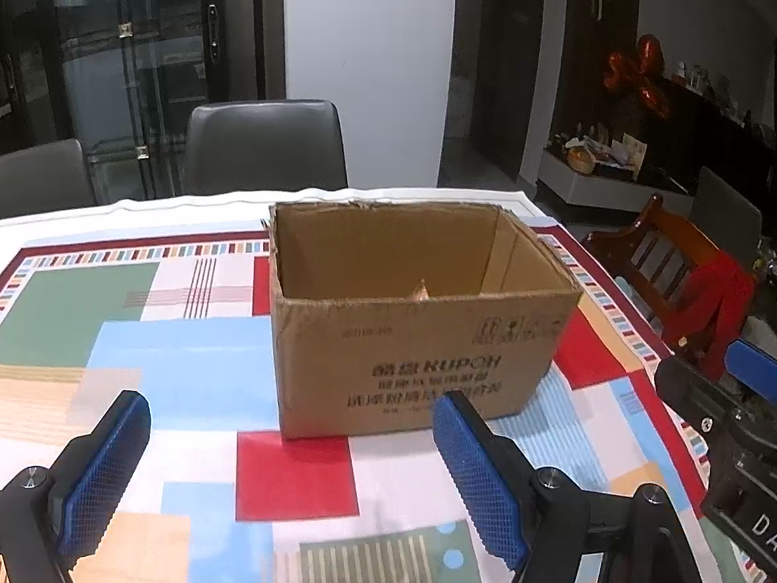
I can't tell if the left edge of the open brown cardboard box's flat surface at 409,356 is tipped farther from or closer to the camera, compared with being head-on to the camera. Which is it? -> Closer
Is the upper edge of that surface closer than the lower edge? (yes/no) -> Yes
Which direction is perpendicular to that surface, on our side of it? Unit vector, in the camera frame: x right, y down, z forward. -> [0.21, 0.60, -0.77]
